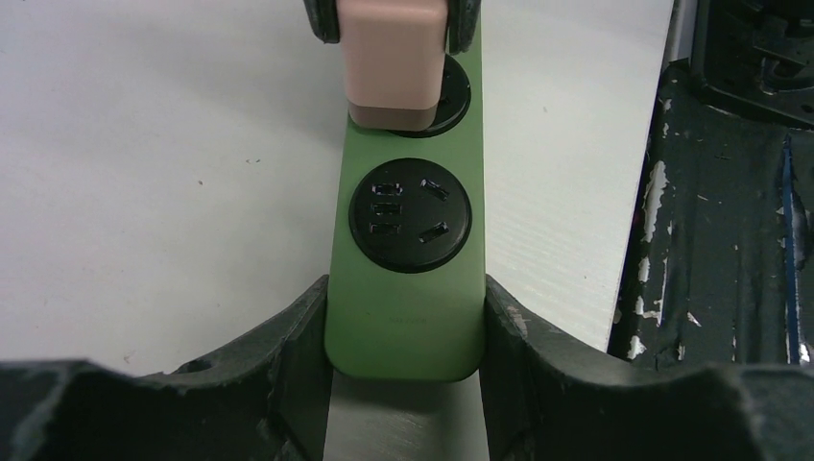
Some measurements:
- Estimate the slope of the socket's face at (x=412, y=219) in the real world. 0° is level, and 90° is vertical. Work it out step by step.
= Normal (right, down, forward): x=0.00, y=-0.36, z=-0.93
Up: x=0.08, y=-0.46, z=-0.88
Result: 8°
